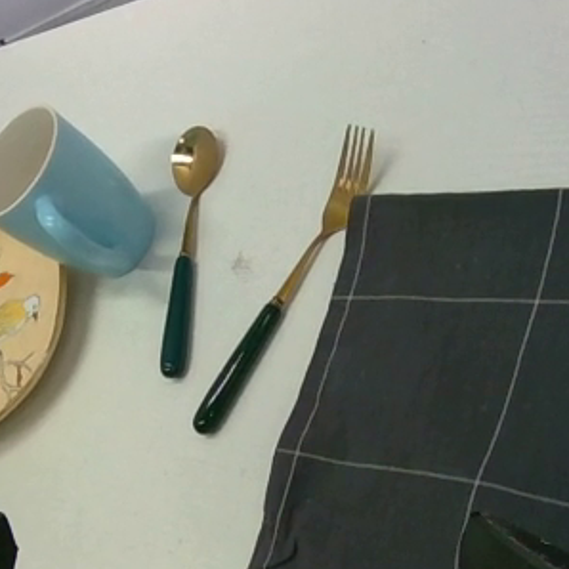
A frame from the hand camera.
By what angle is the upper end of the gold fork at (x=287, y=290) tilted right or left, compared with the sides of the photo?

right by 31°

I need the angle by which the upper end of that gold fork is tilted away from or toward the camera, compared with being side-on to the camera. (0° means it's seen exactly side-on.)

away from the camera by 12°

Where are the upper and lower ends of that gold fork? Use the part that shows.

(x=380, y=137) and (x=200, y=432)

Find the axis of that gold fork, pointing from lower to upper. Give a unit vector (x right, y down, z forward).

[0.51, -0.83, 0.21]

